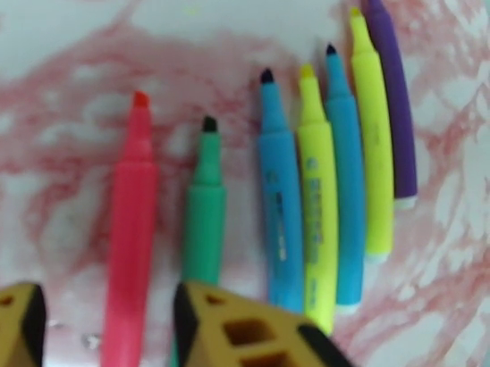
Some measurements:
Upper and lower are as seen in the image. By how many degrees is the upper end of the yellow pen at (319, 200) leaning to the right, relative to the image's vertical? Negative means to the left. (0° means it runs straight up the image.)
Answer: -2
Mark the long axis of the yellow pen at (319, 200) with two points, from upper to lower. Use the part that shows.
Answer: (303, 65) and (315, 334)
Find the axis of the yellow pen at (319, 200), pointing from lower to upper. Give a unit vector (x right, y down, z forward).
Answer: (-0.09, -0.99, -0.05)
